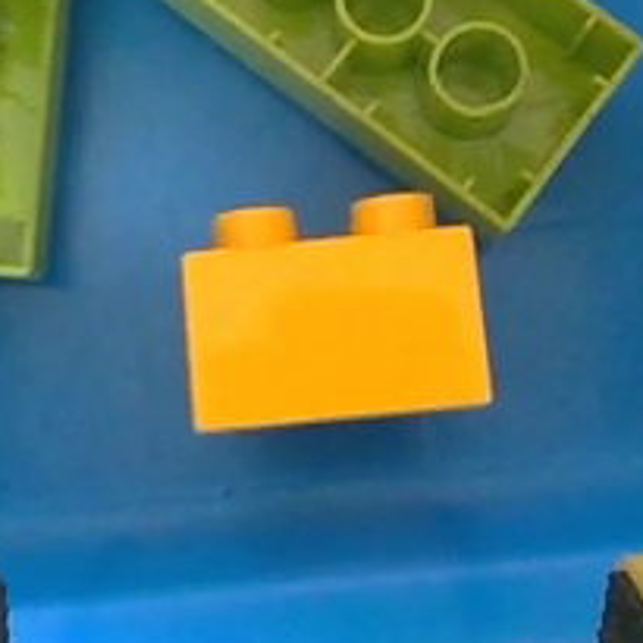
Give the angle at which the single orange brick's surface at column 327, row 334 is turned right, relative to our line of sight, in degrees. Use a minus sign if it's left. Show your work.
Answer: Normal (right, down, forward): x=0.01, y=-0.03, z=-1.00
Result: 1
